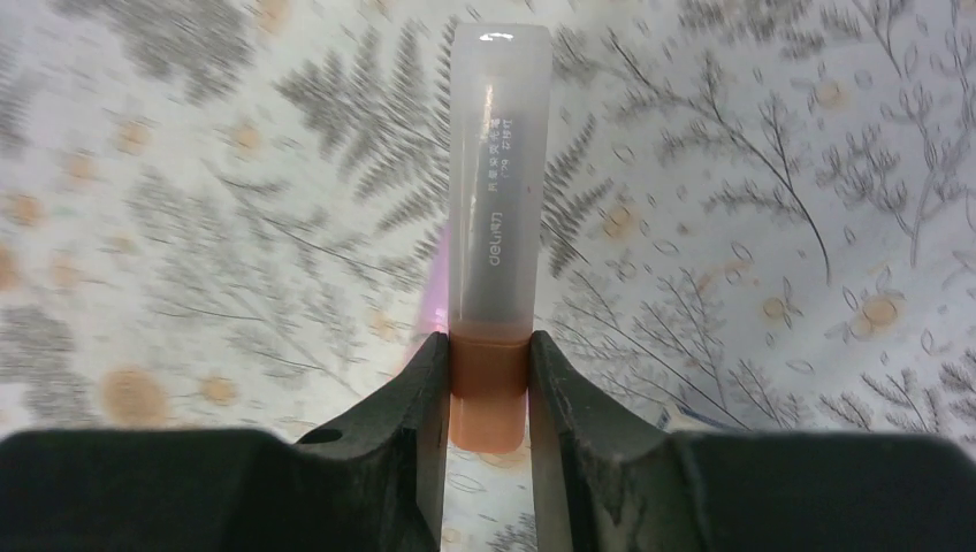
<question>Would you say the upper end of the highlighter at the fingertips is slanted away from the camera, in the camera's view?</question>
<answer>No</answer>
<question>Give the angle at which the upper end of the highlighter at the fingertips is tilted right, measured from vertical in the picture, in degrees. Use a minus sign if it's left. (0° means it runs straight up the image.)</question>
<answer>1</answer>
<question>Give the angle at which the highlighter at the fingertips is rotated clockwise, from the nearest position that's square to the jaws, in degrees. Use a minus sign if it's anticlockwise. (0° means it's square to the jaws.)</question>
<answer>2</answer>
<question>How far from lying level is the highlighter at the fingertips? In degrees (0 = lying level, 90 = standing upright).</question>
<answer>7 degrees</answer>
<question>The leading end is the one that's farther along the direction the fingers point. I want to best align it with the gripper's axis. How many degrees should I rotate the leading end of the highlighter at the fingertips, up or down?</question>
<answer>Turn it 58 degrees down</answer>
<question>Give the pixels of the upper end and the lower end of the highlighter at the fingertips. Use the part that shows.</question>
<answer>(x=500, y=24) and (x=490, y=452)</answer>
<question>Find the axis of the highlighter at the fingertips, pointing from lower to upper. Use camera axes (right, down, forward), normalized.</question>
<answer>x=0.02, y=-0.96, z=-0.29</answer>
